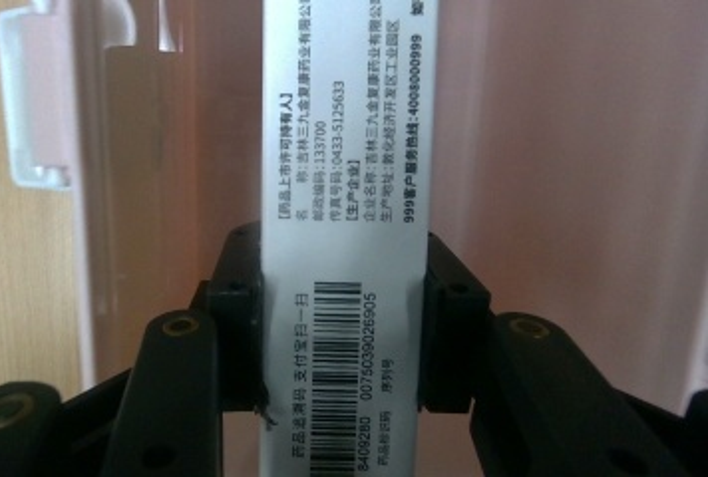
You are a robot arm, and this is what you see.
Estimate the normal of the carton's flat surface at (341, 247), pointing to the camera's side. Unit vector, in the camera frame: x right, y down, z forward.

x=0.14, y=0.15, z=-0.98

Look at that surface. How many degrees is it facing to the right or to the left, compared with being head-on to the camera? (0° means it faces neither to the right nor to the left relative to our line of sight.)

6° right

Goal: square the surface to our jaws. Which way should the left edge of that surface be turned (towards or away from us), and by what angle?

Turn it 1° towards us

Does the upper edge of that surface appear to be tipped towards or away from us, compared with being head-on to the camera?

Towards

